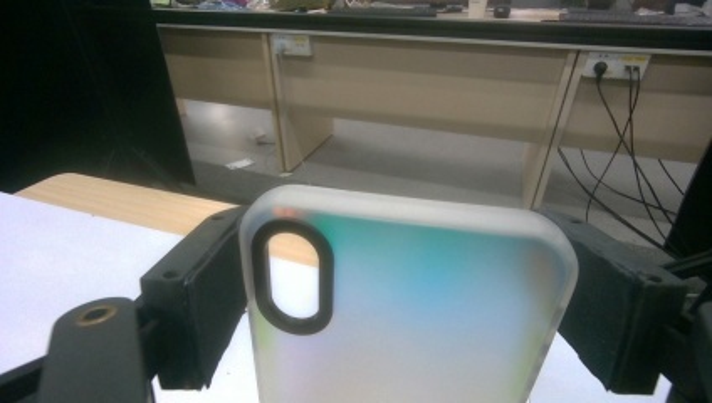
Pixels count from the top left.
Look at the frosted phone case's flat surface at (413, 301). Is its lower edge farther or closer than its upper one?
farther
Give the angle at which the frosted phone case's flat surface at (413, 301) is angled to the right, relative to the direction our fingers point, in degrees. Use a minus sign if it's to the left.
-6
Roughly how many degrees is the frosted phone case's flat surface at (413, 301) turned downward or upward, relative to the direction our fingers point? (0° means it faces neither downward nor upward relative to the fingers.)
downward by 6°
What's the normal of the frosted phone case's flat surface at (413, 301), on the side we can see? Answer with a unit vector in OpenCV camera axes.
(-0.11, 0.41, -0.91)
